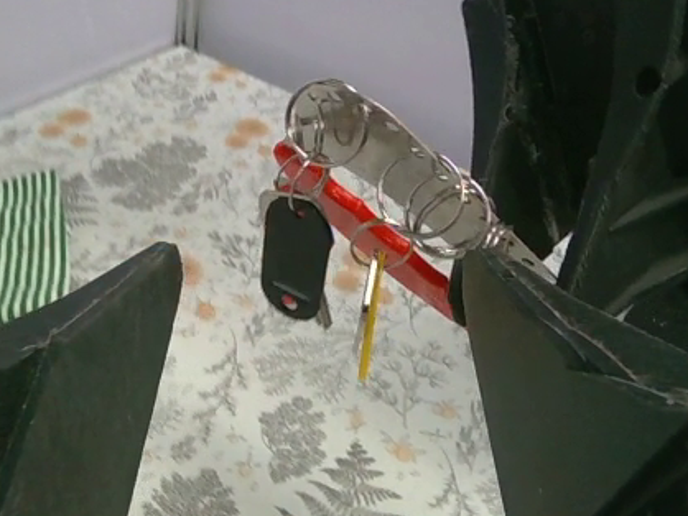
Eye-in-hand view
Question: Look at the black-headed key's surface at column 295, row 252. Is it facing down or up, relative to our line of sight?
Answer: Down.

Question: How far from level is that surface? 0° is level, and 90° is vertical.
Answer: 83°.

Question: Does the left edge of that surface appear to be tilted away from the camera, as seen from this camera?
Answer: Yes.

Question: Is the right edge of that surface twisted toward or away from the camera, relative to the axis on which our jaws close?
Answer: Toward.

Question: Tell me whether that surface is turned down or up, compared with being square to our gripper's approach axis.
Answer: Up.

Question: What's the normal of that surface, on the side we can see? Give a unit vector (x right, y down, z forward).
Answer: [-0.28, 0.50, -0.82]

